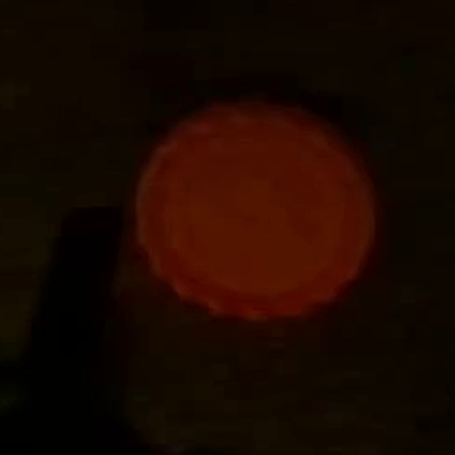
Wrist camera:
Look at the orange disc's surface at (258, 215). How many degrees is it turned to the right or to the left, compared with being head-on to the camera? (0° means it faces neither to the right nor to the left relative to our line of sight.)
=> left by 5 deg
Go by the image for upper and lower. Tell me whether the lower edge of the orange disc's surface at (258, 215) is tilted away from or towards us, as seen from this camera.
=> away
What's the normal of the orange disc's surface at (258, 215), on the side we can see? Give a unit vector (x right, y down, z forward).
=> x=-0.10, y=0.22, z=-0.97
